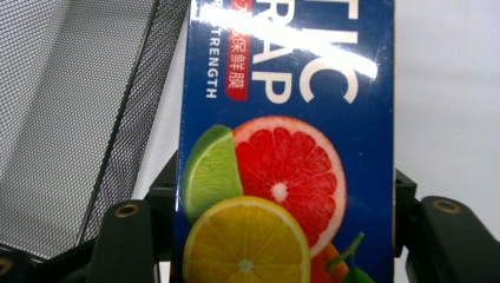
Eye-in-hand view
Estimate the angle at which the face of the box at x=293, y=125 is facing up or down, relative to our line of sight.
Up by 8°.
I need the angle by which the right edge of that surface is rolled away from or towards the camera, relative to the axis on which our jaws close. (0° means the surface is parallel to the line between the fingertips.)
Towards the camera by 1°.
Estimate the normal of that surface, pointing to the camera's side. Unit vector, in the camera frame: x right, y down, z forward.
(0.00, -0.08, -1.00)
